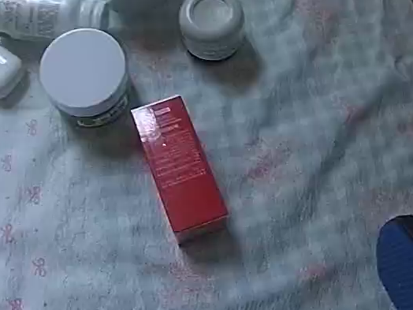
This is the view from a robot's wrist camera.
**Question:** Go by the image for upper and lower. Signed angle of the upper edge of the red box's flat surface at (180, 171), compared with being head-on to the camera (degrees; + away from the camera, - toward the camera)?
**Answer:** 18

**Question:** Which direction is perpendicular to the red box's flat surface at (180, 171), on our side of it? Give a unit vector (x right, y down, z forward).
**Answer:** [0.01, -0.35, -0.94]

